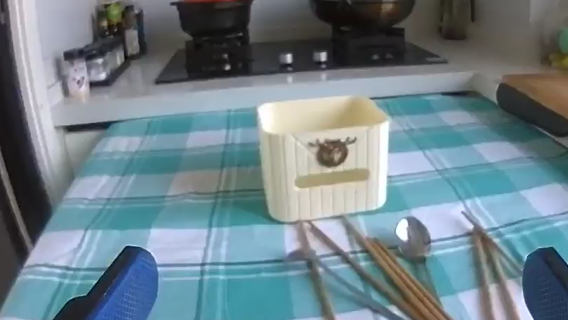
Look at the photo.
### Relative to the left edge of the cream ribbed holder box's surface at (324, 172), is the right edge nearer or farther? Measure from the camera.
farther

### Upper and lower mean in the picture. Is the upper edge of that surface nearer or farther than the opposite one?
nearer

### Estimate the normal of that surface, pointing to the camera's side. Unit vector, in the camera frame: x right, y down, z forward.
[0.13, 0.43, -0.90]

